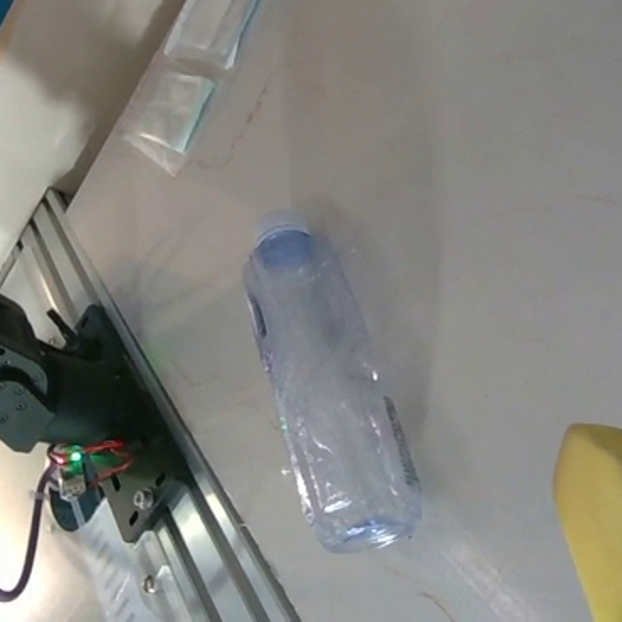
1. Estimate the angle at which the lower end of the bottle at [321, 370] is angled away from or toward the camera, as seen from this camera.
Toward by 26°
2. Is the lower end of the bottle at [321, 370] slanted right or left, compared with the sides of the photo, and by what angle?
Right by 17°
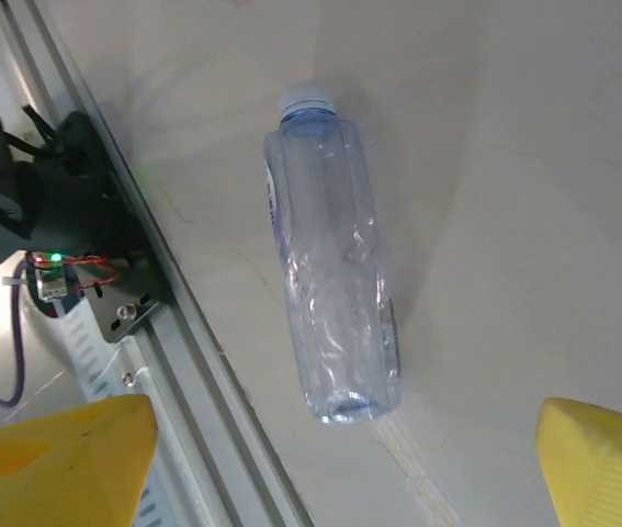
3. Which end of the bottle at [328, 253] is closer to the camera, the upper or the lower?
Lower
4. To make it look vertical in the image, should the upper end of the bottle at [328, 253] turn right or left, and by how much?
Turn it right by 8°
